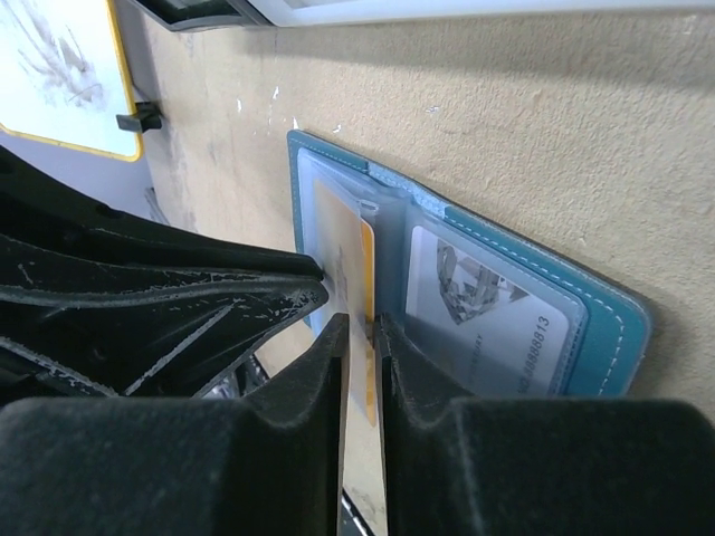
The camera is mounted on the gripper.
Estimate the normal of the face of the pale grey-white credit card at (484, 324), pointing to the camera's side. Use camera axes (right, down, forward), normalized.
x=-0.82, y=0.26, z=-0.51
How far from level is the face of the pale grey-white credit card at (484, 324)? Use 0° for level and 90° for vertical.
3°
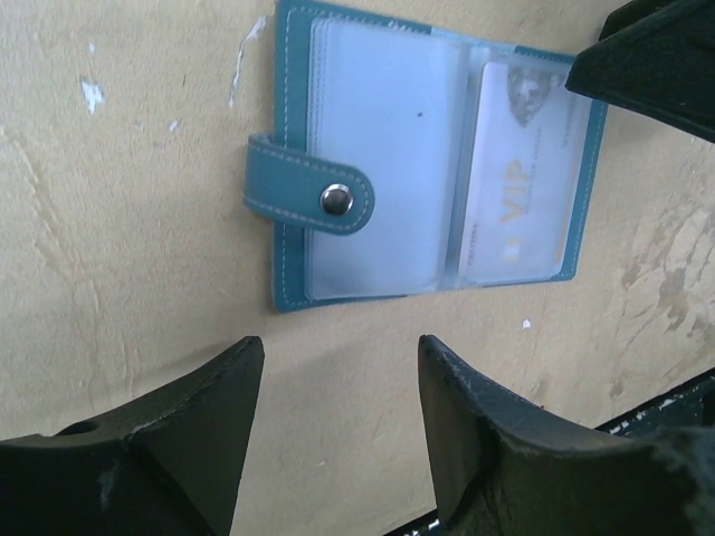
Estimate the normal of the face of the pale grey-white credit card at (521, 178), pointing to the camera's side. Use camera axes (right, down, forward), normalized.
x=0.38, y=0.27, z=-0.88
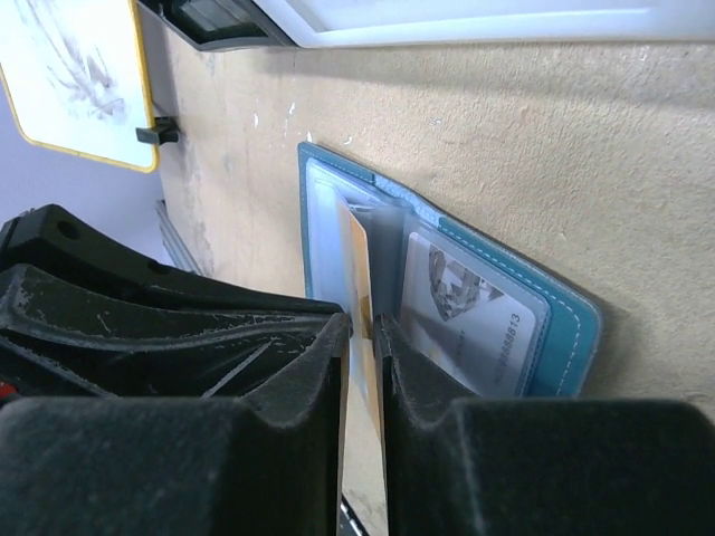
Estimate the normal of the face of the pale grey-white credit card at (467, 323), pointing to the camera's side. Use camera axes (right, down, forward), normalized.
x=-0.87, y=0.17, z=-0.46
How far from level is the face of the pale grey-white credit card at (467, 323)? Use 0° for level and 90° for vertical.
4°
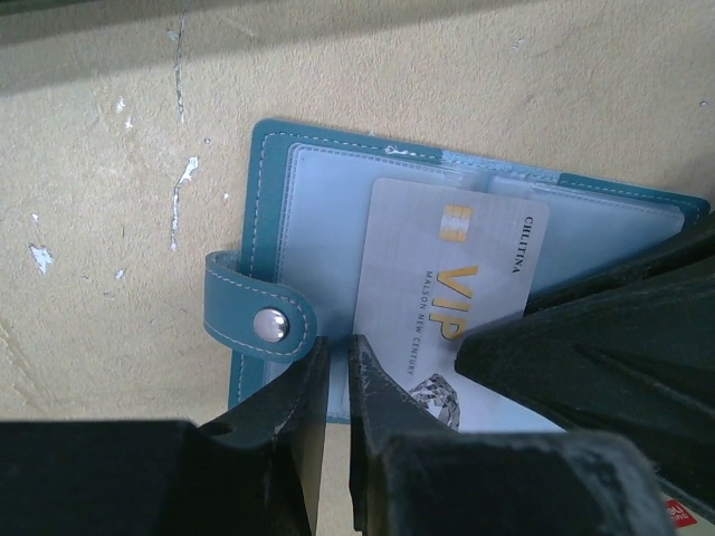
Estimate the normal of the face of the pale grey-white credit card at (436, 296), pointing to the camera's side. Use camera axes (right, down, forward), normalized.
x=0.01, y=0.27, z=-0.96
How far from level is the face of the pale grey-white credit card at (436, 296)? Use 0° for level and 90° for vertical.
7°
